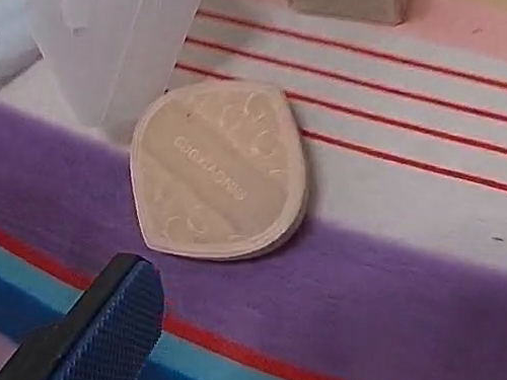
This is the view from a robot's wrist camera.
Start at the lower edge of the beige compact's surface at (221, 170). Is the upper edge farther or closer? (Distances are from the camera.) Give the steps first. Normal (right, down, forward): x=-0.31, y=-0.24, z=-0.92
Result: farther
